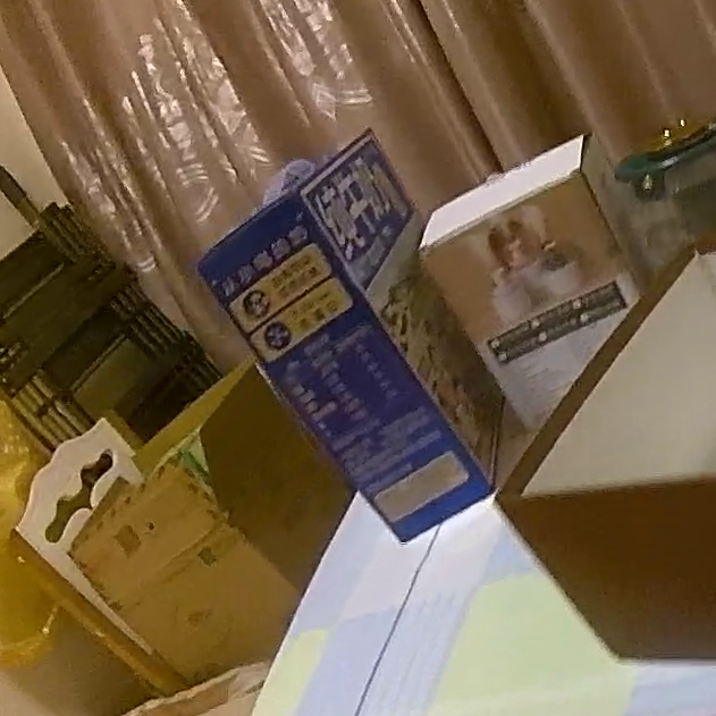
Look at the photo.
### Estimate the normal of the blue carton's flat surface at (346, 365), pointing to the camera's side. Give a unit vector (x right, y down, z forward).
(-0.17, 0.41, -0.90)

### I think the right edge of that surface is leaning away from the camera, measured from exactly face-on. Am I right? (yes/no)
No

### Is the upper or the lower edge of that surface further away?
The lower edge

